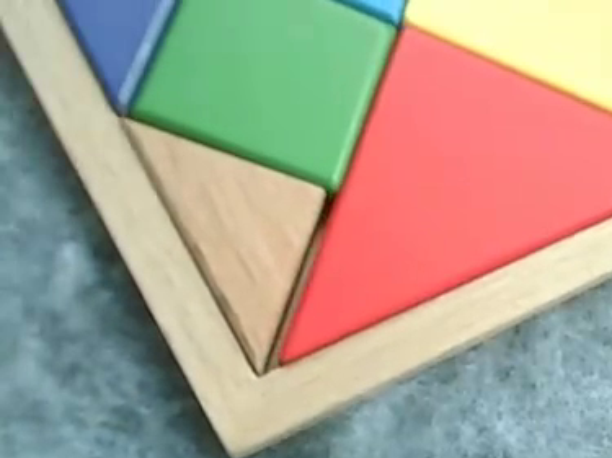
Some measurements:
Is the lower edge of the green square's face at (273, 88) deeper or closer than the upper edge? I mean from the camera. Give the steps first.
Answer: Normal (right, down, forward): (-0.05, -0.34, -0.94)
Result: closer
